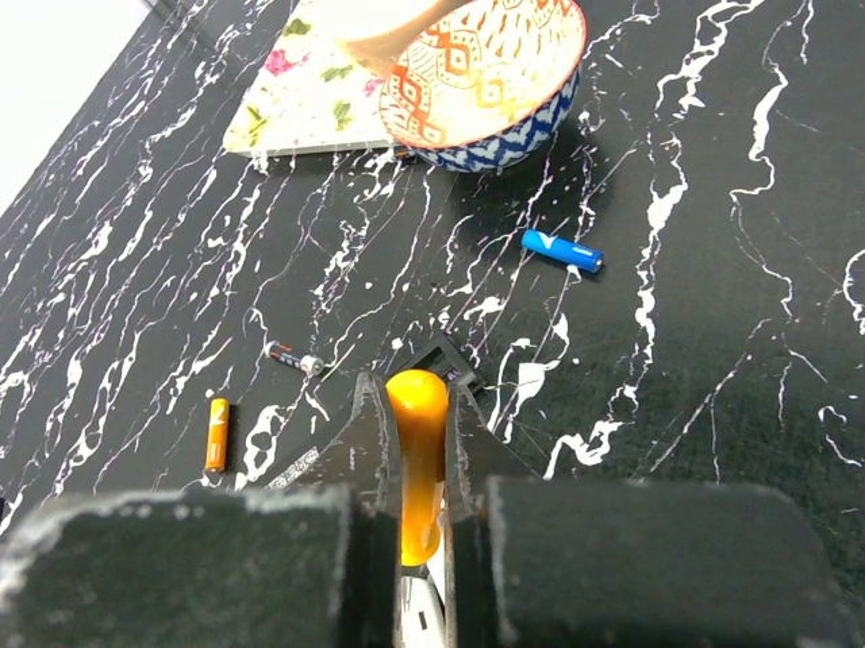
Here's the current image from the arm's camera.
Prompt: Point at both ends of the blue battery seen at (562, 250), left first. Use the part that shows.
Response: (522, 236) and (602, 264)

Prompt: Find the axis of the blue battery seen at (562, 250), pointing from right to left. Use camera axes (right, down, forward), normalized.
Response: x=-0.75, y=-0.38, z=0.55

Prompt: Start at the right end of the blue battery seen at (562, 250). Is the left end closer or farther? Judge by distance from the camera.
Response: Farther.

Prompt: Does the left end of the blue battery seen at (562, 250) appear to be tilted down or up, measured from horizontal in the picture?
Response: Up.

